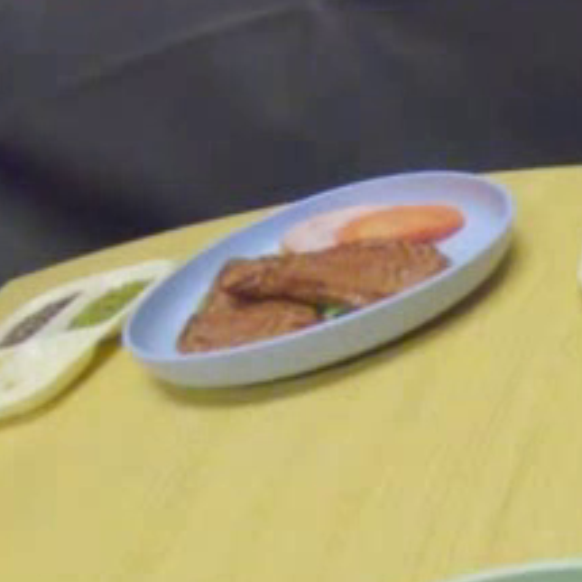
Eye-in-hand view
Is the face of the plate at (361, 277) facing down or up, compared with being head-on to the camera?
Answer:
Up
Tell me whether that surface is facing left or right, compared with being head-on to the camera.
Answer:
Left
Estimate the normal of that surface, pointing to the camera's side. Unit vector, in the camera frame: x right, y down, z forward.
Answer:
(-0.31, -0.87, -0.38)
